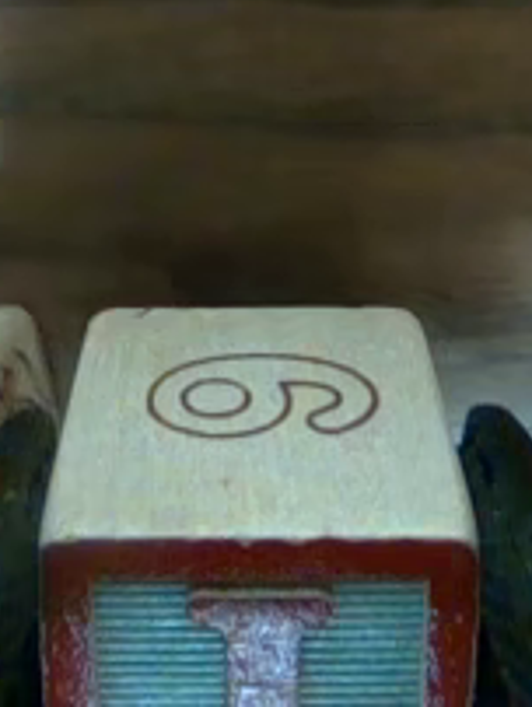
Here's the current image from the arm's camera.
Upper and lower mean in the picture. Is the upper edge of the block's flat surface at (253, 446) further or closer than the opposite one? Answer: Further
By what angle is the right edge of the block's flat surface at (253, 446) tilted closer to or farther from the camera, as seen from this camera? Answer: 0°
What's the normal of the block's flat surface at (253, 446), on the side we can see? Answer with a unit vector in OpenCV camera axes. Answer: [0.00, -0.83, -0.55]
